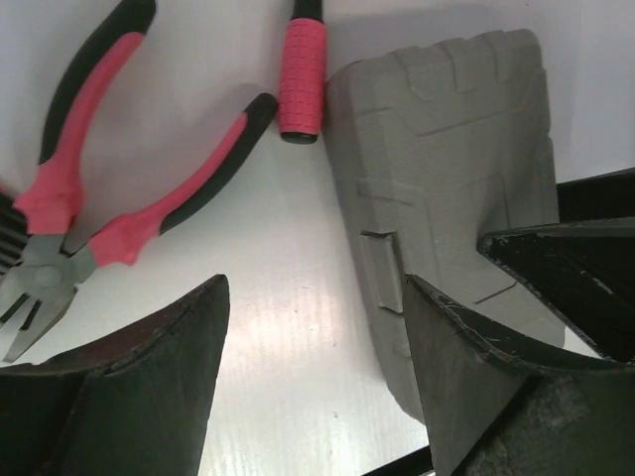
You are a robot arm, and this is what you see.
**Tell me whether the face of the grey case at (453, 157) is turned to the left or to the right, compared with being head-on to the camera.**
right

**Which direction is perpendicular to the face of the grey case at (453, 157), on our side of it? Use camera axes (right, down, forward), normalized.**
(0.35, 0.16, -0.92)

